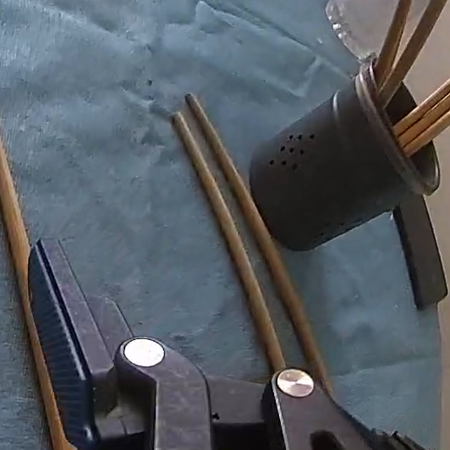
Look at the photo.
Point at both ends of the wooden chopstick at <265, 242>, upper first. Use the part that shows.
<187, 94> and <327, 395>
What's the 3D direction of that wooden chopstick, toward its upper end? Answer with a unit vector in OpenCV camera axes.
[-0.47, -0.88, -0.05]
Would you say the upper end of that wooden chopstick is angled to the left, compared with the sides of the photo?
Yep.
